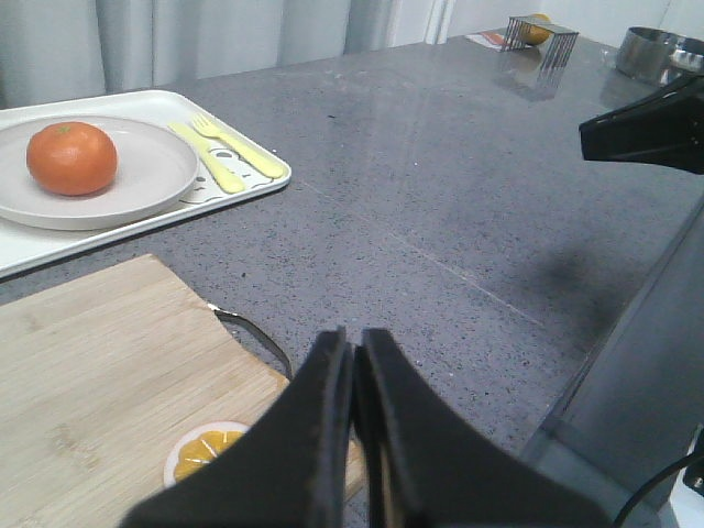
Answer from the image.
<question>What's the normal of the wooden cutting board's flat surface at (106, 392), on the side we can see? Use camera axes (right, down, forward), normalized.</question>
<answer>(0.16, -0.79, -0.60)</answer>
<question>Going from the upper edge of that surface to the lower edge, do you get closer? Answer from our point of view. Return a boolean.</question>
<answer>true</answer>
